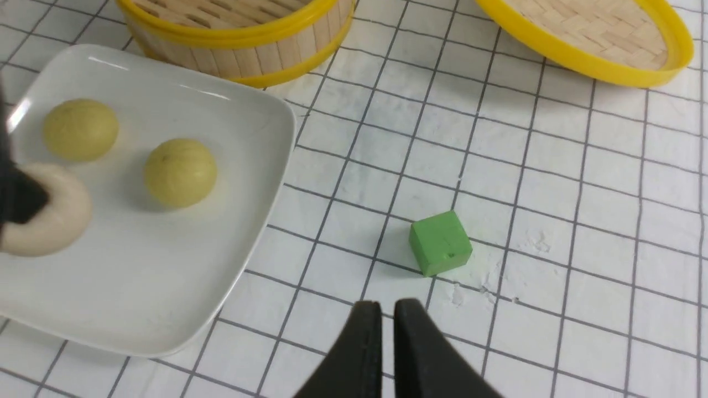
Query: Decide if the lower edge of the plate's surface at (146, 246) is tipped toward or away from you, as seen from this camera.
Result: Toward
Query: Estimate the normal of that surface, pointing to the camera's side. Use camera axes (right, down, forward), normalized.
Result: [-0.03, -0.43, -0.90]
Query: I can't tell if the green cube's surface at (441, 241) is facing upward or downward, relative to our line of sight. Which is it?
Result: Up
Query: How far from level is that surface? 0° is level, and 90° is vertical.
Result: 3 deg
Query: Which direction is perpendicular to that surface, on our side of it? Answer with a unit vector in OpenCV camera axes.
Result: [-0.03, -0.43, -0.90]
